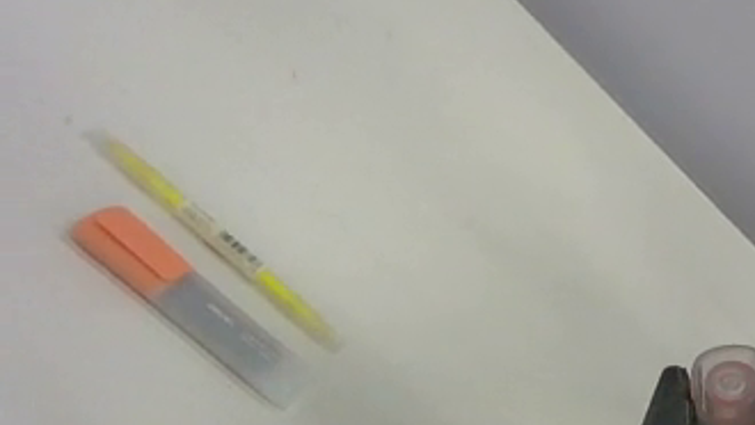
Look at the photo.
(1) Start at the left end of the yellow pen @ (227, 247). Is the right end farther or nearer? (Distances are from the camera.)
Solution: Nearer
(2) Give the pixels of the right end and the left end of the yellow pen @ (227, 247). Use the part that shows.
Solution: (338, 344) and (103, 137)
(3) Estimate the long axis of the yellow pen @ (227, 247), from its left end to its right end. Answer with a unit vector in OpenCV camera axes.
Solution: x=0.71, y=0.69, z=-0.16
